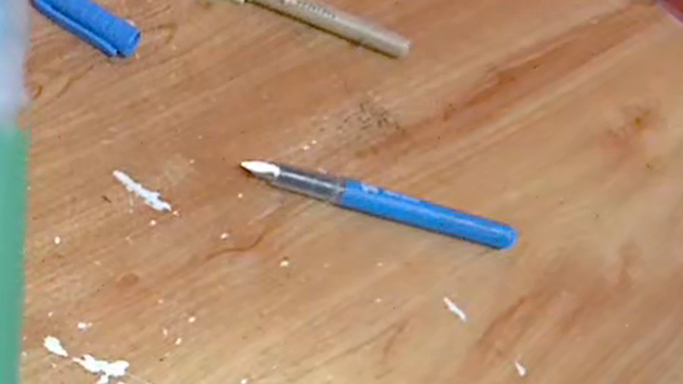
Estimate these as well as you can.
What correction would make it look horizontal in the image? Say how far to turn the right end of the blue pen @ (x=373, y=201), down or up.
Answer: turn it 15° up
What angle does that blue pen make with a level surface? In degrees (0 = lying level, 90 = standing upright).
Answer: 2°
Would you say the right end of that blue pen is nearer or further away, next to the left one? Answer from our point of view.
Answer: further away
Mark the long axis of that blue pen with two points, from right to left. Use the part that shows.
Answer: (x=516, y=240) and (x=242, y=165)
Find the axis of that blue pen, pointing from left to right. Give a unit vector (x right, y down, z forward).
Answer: x=0.92, y=0.27, z=0.28
